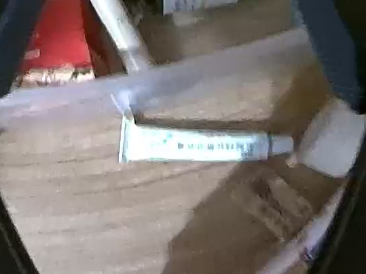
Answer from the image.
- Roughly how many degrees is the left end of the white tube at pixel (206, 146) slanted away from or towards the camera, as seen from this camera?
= towards by 3 deg
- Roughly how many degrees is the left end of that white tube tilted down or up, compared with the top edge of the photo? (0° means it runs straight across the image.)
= up by 1 deg
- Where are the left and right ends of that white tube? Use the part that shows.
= (119, 140) and (293, 144)
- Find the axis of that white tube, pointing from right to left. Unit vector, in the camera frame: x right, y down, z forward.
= x=-1.00, y=-0.06, z=0.00
